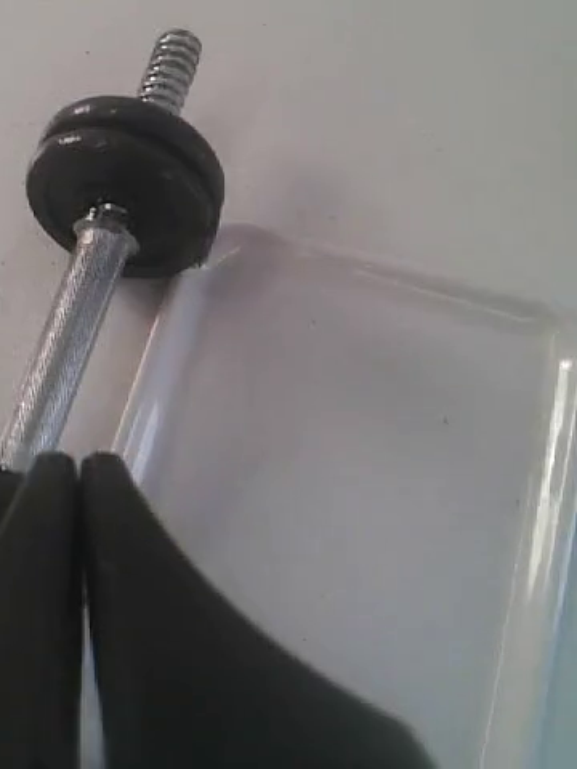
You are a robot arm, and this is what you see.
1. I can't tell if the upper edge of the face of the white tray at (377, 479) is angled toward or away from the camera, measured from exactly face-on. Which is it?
away
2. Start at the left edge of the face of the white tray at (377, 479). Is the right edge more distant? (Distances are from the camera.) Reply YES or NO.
YES
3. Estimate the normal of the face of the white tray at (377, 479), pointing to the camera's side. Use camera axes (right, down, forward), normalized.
[0.17, -0.35, -0.92]
